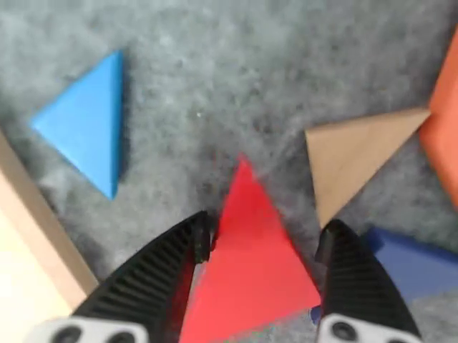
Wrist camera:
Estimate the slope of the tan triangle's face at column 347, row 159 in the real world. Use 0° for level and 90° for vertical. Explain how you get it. Normal (right, down, forward): (-0.15, 0.40, -0.90)
Up: (-0.04, 0.42, -0.91)
Result: 6 degrees.
